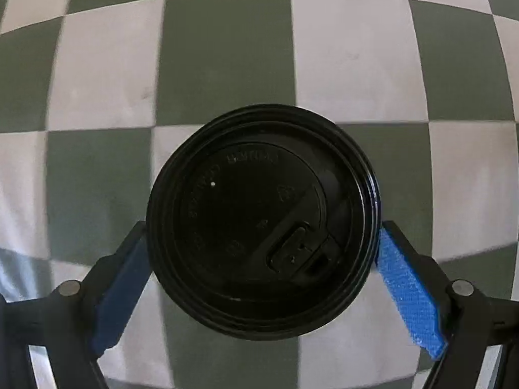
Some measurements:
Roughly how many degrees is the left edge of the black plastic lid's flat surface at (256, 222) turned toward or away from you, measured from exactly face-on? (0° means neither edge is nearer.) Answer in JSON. {"direction": "away", "degrees": 4}
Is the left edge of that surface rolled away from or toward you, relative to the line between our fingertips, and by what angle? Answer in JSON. {"direction": "away", "degrees": 2}
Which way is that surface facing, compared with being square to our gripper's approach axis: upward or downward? up
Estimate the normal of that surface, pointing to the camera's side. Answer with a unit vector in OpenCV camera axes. (-0.05, -0.01, -1.00)
